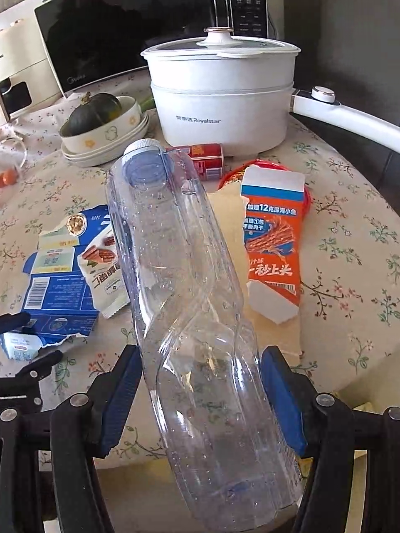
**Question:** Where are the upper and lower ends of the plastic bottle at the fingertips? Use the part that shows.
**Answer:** (144, 139) and (250, 529)

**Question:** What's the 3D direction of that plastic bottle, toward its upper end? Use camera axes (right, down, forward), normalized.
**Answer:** x=-0.26, y=-0.88, z=0.39

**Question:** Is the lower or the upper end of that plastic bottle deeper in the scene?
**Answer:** upper

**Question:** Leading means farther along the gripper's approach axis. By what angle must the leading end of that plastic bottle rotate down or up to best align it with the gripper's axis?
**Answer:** turn it 56 degrees down

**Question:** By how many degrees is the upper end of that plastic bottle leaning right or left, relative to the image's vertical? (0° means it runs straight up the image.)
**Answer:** 15 degrees left

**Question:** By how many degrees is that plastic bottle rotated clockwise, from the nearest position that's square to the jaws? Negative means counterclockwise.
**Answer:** -19

